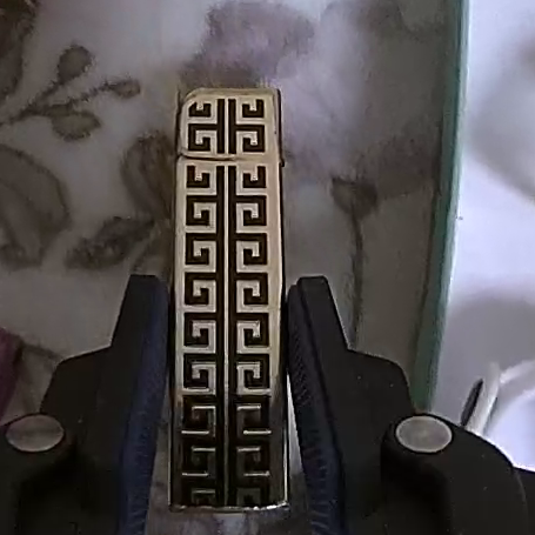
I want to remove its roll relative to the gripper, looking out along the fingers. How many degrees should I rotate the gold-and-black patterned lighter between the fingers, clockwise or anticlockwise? 0 degrees
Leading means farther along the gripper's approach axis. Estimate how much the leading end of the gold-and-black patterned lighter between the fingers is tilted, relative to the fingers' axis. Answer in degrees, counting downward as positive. -51
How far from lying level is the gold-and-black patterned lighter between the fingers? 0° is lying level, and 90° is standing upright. 5 degrees
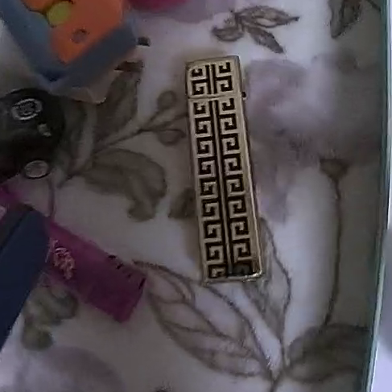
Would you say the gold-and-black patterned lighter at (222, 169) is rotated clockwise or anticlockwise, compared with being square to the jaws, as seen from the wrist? anticlockwise
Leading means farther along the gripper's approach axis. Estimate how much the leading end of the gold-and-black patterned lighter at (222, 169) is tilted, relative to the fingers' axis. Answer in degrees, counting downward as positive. -50
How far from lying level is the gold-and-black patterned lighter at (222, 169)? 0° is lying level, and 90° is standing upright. 0 degrees
